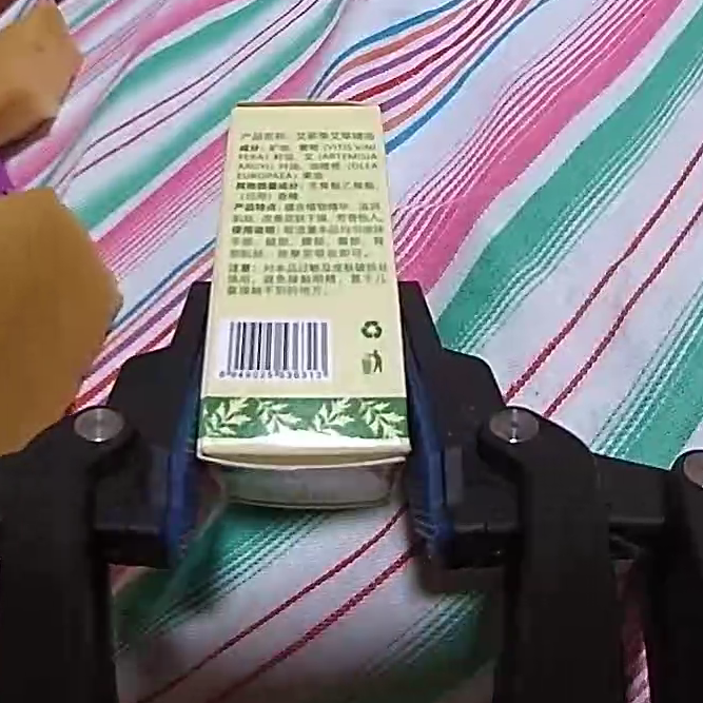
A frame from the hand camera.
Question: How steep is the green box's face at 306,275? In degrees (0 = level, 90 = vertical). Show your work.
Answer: Normal (right, down, forward): x=0.02, y=-0.45, z=-0.89
Up: x=-0.33, y=-0.47, z=-0.82
Result: 21°

